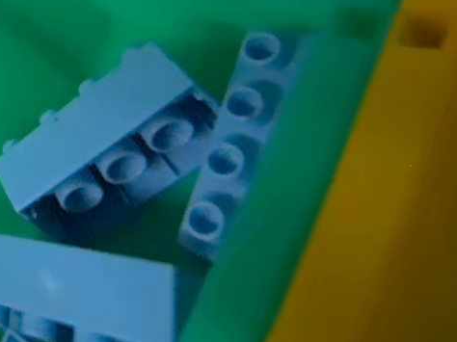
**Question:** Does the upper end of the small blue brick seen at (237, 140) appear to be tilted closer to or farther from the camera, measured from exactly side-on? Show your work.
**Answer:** Ends: upper (281, 26); lower (194, 253)
Axis, lower to upper (right, down, forward): x=0.37, y=-0.89, z=0.26
Result: farther

